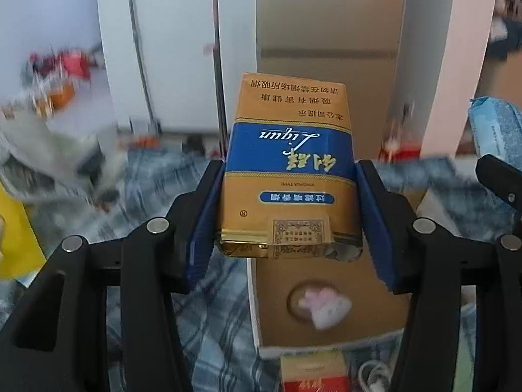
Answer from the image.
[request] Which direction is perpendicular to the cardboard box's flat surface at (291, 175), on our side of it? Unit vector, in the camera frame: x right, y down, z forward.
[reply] (0.01, -0.46, -0.89)
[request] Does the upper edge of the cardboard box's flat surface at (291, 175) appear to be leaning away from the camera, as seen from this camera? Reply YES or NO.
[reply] YES
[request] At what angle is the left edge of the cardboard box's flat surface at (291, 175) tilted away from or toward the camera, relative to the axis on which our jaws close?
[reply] 4 deg toward
